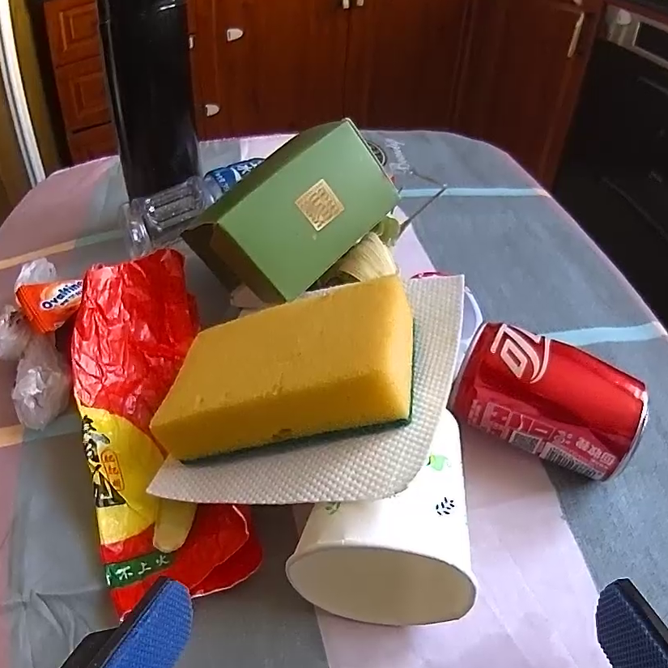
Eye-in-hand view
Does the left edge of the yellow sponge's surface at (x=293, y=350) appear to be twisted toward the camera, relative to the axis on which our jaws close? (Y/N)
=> N
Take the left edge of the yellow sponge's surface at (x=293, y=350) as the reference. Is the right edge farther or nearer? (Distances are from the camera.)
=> nearer
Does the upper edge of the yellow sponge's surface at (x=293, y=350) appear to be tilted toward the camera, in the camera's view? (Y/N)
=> N
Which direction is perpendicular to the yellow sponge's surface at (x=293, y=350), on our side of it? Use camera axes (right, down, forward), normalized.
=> [-0.36, -0.75, -0.55]
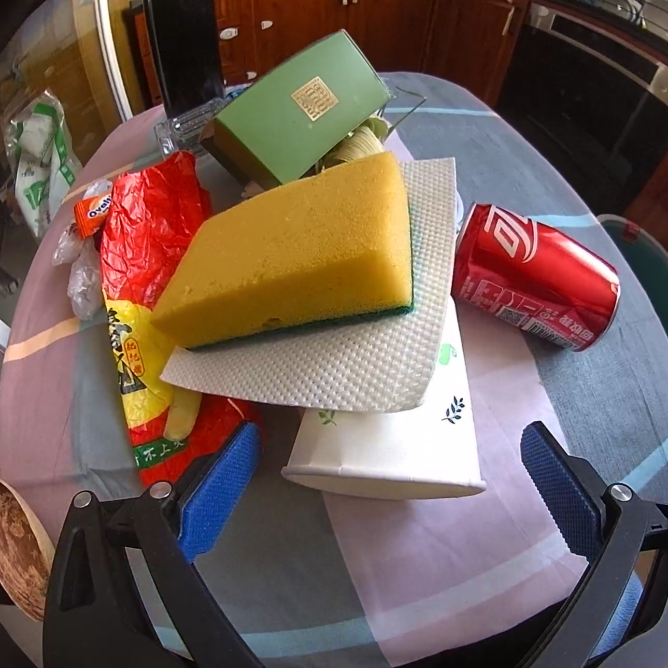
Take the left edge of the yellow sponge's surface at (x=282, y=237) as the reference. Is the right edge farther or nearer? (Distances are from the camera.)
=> nearer
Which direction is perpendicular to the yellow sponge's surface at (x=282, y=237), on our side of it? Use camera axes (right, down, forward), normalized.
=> [-0.41, -0.49, -0.77]
